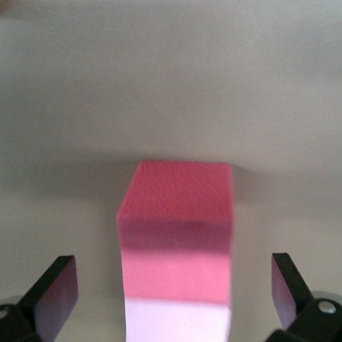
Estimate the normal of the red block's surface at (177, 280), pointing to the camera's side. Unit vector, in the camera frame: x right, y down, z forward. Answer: [-0.12, 0.45, -0.89]
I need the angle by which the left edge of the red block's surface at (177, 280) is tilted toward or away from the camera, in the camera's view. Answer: away from the camera by 8 deg
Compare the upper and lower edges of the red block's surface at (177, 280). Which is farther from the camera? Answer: the lower edge
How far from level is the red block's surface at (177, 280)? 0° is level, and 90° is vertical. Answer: 3 deg
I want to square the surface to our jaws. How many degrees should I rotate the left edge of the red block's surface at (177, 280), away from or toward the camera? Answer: turn it toward the camera by 3 deg
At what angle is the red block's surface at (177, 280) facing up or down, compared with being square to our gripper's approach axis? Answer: down by 14 deg
